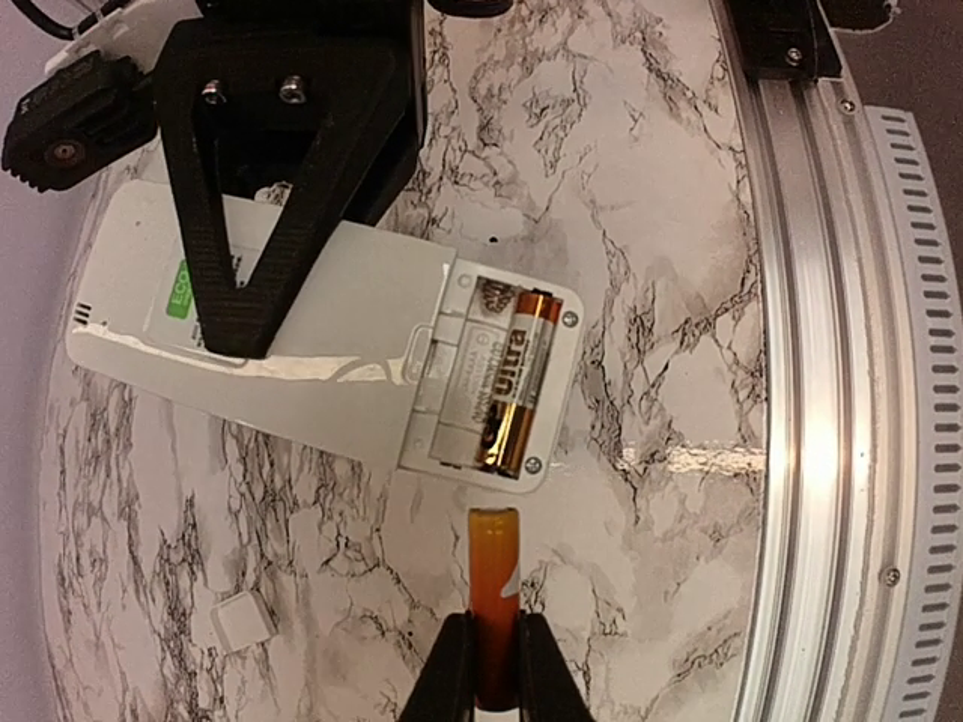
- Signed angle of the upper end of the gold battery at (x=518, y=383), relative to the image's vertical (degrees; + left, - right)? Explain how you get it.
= Ends: upper (x=542, y=292); lower (x=494, y=472)
Result: -15
